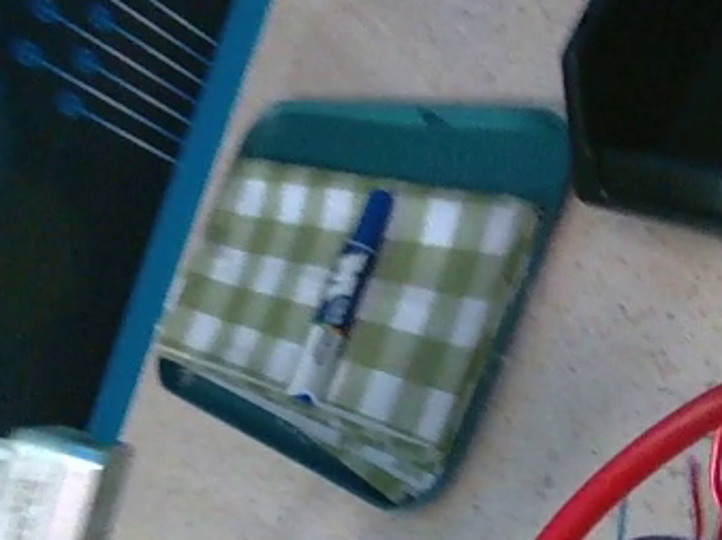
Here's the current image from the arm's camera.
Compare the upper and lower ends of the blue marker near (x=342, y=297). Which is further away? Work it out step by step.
Ends: upper (x=384, y=190); lower (x=302, y=402)
Axis, lower to upper (right, down, forward): (0.36, -0.91, 0.19)
Result: Upper.
